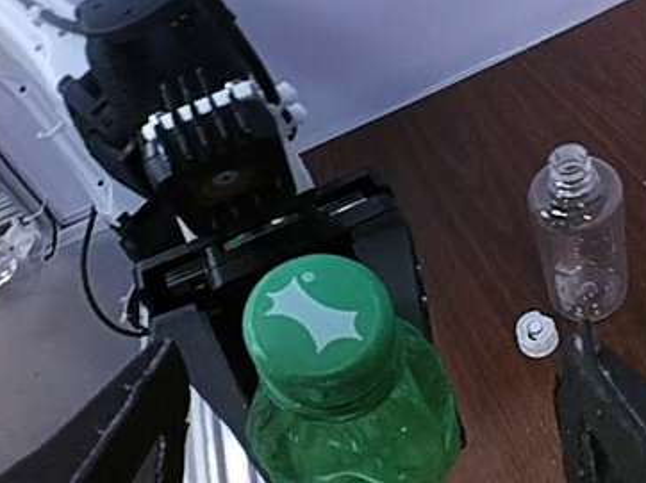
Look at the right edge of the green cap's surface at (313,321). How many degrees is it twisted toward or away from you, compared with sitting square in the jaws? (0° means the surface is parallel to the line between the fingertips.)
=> Toward me by 8 degrees.
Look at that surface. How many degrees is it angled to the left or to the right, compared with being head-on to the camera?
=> To the left by 14 degrees.
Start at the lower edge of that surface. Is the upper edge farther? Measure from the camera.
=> Yes.
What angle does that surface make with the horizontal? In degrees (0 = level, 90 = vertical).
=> 17 degrees.
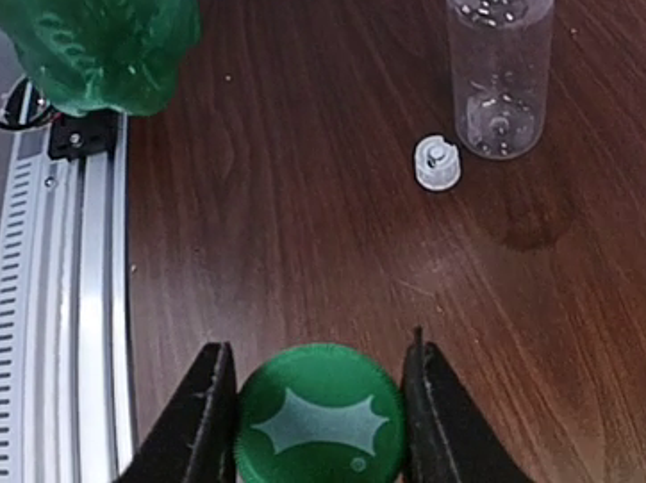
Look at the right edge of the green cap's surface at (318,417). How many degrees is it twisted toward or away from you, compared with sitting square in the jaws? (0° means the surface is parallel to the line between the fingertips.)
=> 0 degrees.
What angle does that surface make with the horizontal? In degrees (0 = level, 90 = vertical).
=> 13 degrees.
